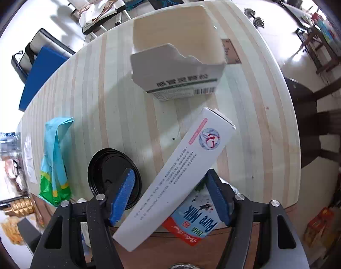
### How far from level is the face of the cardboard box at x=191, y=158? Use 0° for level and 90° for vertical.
3°.

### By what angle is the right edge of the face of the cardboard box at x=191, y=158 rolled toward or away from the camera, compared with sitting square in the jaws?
10° toward the camera.

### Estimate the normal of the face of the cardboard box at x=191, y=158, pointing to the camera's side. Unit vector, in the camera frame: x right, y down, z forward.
[-0.17, 0.01, -0.99]

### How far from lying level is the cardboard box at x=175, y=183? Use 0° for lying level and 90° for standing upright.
1°.

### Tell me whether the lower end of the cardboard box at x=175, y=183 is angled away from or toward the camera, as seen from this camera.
Away from the camera.

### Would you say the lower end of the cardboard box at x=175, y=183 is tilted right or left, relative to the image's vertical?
Left.

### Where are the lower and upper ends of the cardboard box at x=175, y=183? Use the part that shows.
x=121, y=245 and x=222, y=113

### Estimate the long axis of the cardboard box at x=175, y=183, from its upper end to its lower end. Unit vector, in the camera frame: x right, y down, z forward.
[-0.55, 0.83, 0.07]

